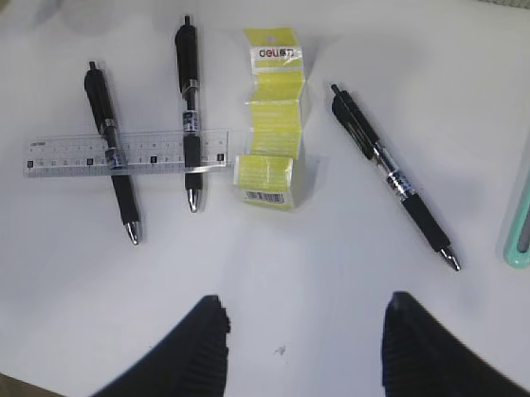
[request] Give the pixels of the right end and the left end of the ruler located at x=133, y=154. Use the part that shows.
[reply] x=230, y=152 and x=21, y=157
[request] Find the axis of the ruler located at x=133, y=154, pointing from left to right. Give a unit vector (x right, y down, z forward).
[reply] x=0.96, y=-0.01, z=-0.27
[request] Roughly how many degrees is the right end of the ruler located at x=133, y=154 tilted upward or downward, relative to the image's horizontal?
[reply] Upward by 2 degrees
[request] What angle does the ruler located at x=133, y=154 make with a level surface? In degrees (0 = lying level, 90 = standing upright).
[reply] 1 degree
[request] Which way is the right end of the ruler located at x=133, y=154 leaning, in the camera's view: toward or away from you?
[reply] Toward me
